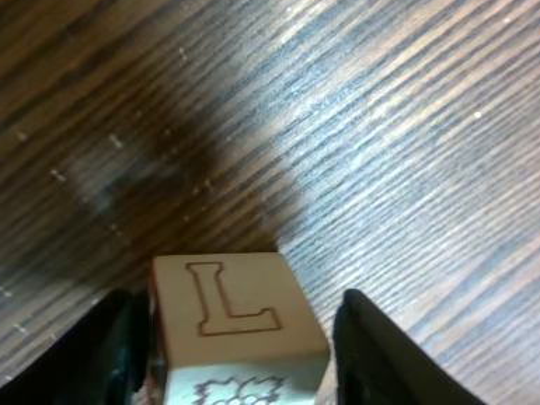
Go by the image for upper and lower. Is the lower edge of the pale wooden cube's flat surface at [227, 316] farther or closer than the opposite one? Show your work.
Normal (right, down, forward): (0.18, -0.87, -0.47)
Result: Closer.
